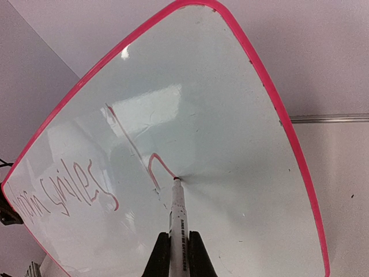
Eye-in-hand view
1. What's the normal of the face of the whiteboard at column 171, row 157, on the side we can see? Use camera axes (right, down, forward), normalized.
x=-0.23, y=0.33, z=-0.92
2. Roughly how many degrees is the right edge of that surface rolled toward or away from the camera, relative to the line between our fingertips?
15 degrees toward
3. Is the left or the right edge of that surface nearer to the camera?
right
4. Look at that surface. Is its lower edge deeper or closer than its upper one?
deeper
